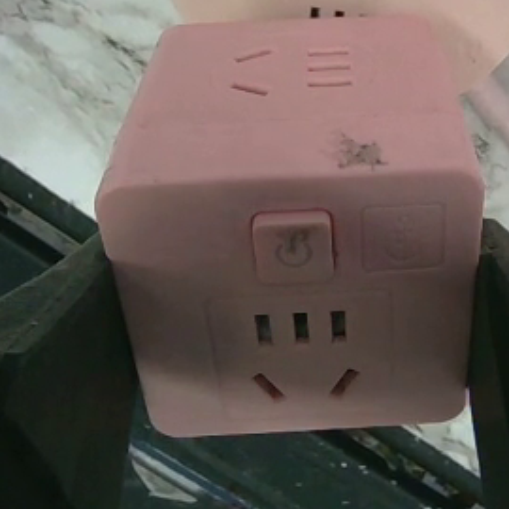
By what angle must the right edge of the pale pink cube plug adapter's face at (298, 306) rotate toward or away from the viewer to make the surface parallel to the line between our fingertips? turn it toward the viewer by 3 deg
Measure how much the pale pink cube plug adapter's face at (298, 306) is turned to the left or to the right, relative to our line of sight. 0 deg
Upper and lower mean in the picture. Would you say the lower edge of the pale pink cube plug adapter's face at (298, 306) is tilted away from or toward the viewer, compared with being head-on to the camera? away from the viewer
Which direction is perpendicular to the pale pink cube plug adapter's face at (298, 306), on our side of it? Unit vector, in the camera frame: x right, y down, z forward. (-0.05, 0.60, -0.80)
